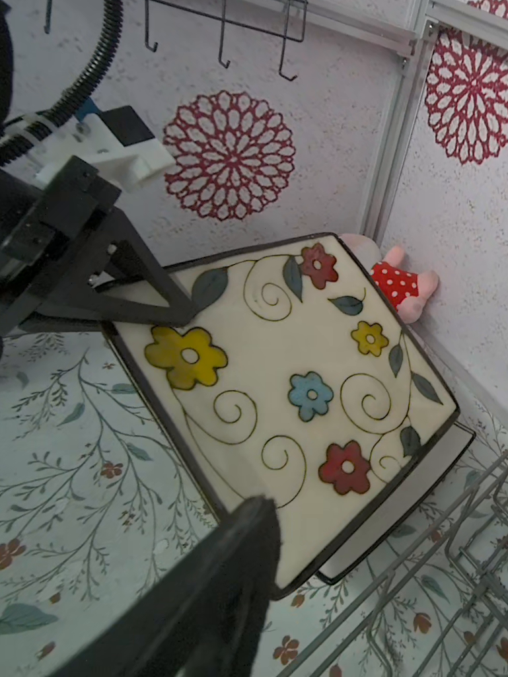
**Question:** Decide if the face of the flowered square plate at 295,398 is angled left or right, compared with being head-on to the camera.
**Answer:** right

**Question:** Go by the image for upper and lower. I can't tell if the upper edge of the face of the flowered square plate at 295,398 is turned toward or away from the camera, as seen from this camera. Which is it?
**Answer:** away from the camera

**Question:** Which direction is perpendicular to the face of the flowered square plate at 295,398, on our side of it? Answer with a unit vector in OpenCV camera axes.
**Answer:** x=0.28, y=-0.52, z=-0.81

